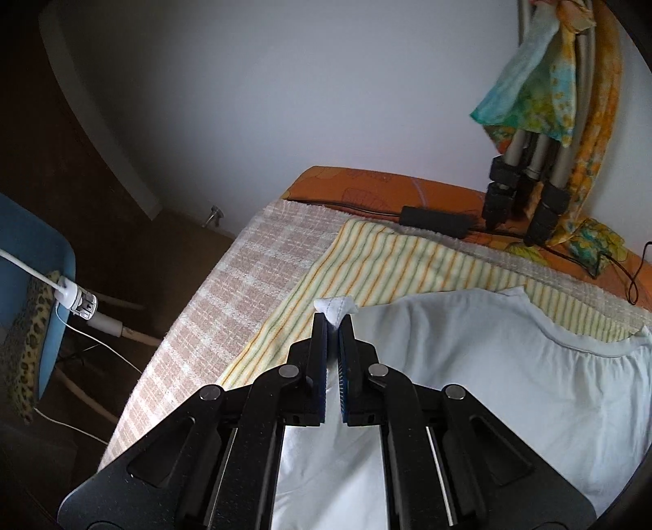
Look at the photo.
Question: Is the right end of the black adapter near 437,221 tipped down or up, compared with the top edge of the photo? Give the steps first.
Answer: Ends: right 475,229; left 399,214
Result: Down

